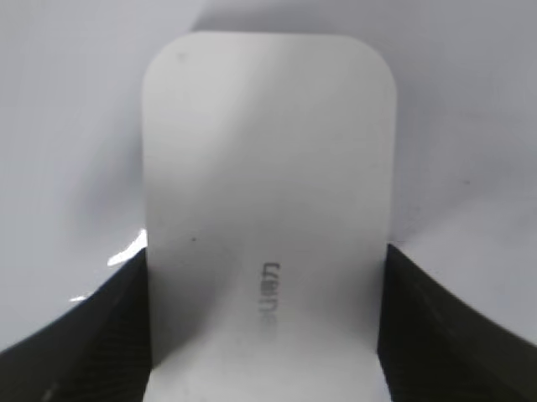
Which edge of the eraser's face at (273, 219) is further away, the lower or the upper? The lower edge
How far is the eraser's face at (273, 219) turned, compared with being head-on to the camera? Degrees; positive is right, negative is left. 3
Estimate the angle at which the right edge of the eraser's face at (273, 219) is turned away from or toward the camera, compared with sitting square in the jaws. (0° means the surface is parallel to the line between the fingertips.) 1° away from the camera
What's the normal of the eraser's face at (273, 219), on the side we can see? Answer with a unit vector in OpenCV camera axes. x=0.03, y=0.20, z=-0.98
